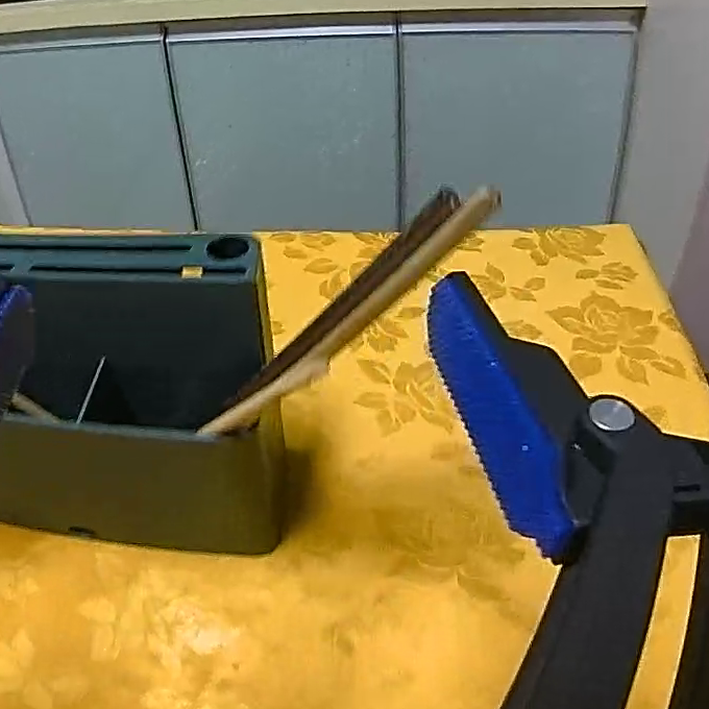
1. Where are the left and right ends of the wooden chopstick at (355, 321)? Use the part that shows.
(208, 443) and (493, 188)
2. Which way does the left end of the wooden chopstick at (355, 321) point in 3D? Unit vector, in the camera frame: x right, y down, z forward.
x=-0.56, y=0.47, z=0.68
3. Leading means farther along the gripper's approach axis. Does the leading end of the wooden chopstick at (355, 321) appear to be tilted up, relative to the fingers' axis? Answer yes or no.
No.
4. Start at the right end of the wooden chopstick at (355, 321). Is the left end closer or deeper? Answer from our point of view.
Deeper.
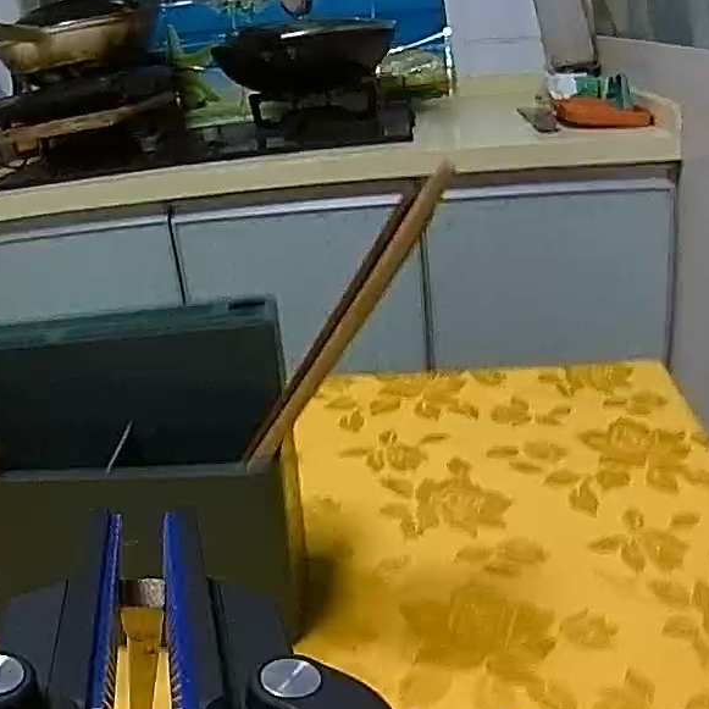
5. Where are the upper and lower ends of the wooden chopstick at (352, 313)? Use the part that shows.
(447, 161) and (251, 462)
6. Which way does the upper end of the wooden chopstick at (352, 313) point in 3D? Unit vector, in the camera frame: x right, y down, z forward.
x=0.50, y=-0.71, z=-0.50
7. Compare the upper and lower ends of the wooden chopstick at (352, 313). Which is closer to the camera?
The upper end.
